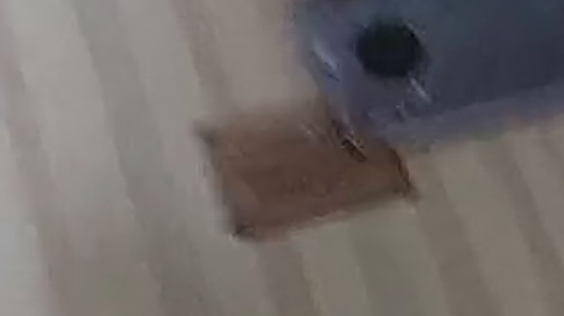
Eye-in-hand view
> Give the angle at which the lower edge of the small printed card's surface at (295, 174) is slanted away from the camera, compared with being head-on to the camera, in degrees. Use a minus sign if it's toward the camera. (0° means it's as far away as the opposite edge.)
-29
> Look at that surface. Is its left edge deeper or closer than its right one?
Closer
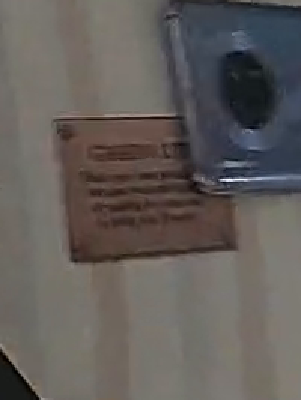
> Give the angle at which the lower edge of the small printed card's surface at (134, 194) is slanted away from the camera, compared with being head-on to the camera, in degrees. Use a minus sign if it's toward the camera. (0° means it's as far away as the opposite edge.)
-17
